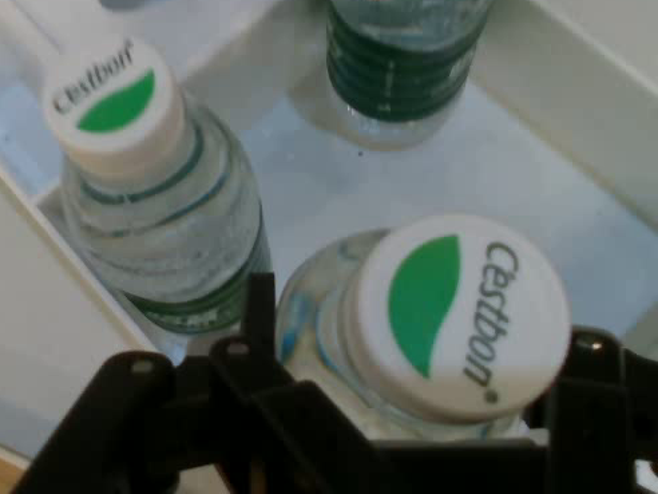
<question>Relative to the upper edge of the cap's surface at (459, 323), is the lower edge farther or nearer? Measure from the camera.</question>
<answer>Nearer</answer>
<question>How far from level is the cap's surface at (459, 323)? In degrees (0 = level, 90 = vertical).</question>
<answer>7°</answer>
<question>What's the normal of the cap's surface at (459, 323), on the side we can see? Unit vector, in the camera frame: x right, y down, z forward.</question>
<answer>[0.04, -0.37, -0.93]</answer>
